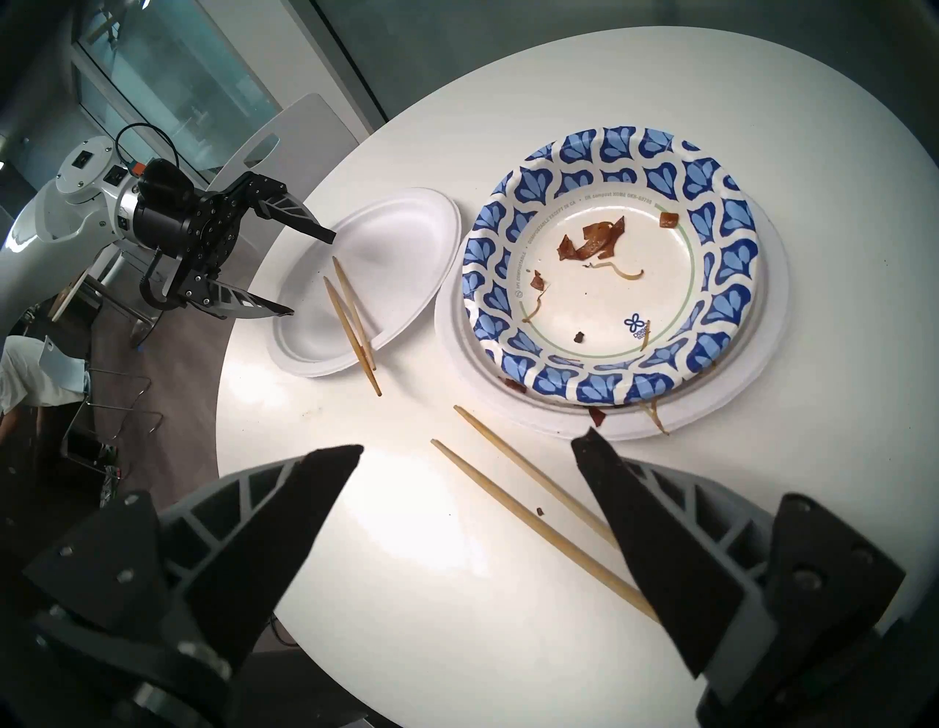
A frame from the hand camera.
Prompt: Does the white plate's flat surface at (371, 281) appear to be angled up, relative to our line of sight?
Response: yes

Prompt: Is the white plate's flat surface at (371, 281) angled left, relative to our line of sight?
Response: yes

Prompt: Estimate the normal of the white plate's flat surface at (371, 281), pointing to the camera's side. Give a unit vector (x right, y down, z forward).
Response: x=-0.39, y=-0.45, z=-0.80

